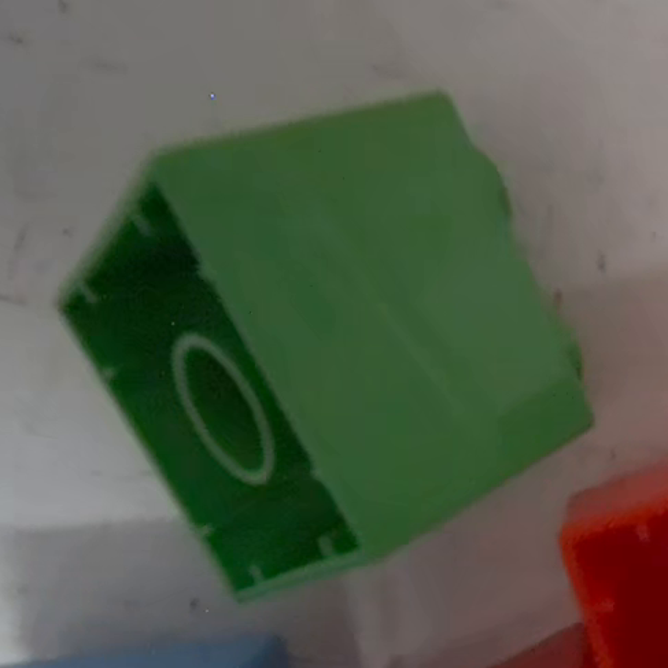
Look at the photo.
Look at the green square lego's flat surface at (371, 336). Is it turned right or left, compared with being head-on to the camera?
right

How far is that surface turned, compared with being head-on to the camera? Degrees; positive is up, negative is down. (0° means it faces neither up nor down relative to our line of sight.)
20

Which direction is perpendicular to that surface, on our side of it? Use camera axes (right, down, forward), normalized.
(0.44, -0.30, -0.85)

